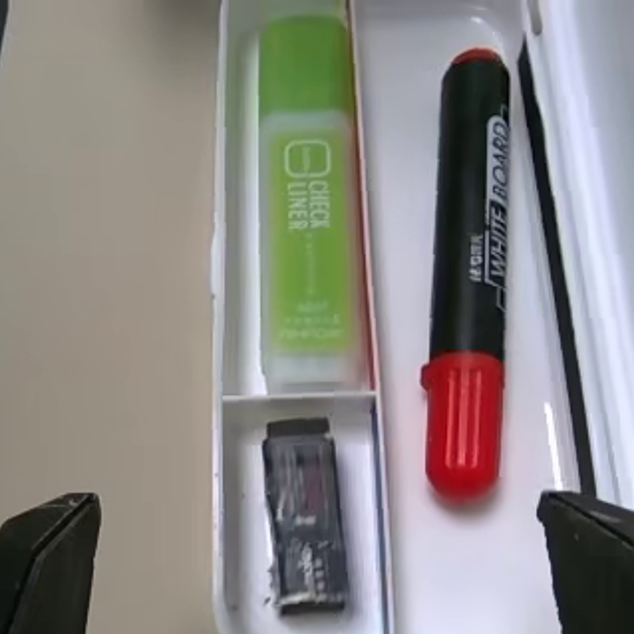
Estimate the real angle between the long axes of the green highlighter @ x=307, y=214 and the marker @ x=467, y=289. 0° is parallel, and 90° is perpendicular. 7°
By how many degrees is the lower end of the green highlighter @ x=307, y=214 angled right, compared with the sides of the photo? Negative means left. 2
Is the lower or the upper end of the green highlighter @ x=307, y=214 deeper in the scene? Upper
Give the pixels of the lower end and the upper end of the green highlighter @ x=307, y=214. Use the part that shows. x=315, y=388 and x=299, y=16
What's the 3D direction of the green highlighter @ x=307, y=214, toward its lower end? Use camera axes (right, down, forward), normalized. [0.04, 0.88, -0.48]
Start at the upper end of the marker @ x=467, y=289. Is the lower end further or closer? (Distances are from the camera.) Closer
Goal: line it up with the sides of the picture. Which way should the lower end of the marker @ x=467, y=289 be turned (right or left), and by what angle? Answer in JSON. {"turn": "right", "degrees": 2}
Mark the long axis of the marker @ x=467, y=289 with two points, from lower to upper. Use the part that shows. x=458, y=502 and x=475, y=50
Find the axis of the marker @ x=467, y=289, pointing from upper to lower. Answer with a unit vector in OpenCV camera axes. [-0.08, 0.88, -0.47]
